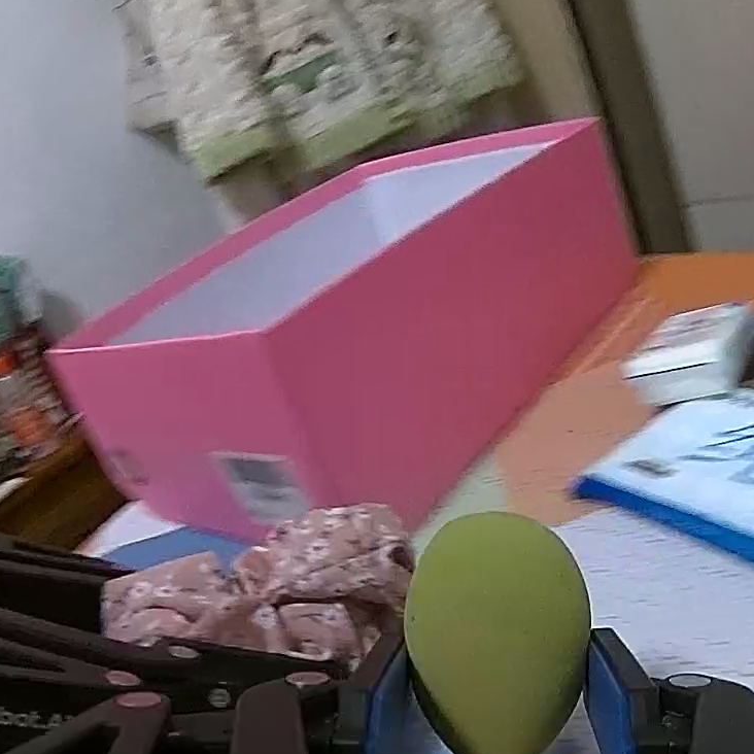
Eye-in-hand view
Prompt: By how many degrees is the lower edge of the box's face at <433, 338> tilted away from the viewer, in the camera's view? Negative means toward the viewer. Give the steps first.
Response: Normal (right, down, forward): x=0.72, y=0.01, z=-0.70
Result: -2

